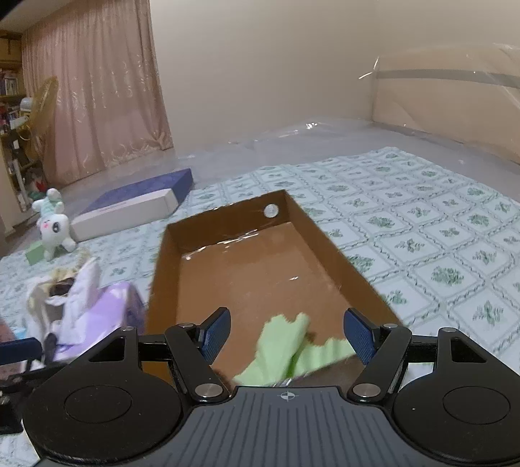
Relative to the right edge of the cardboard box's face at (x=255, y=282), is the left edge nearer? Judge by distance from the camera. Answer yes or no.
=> No
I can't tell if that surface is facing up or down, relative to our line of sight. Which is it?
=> Up
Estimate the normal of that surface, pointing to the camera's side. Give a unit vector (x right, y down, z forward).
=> [-0.21, -0.85, -0.49]
